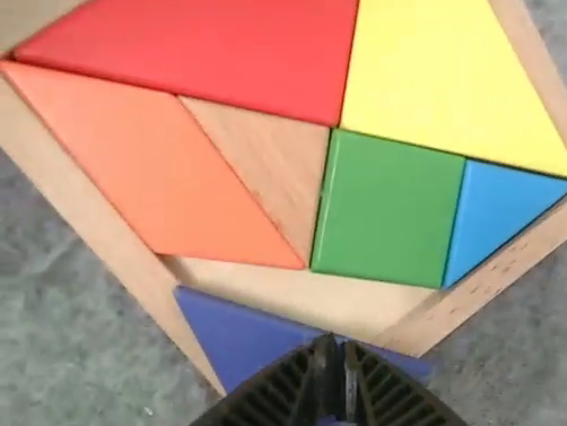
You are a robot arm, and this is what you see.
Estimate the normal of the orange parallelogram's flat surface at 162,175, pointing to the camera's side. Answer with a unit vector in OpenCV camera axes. [0.11, 0.02, -0.99]
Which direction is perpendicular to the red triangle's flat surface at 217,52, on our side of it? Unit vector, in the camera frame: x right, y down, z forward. [0.13, 0.00, -0.99]
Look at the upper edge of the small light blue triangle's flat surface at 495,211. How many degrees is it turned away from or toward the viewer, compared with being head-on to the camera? 4 degrees toward the viewer
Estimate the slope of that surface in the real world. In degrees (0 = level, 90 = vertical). 1 degree
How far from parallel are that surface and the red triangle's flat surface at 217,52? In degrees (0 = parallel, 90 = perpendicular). 3 degrees
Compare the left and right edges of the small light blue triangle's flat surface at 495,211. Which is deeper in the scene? the right edge
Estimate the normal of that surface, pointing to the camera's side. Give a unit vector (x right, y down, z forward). [0.14, 0.06, -0.99]
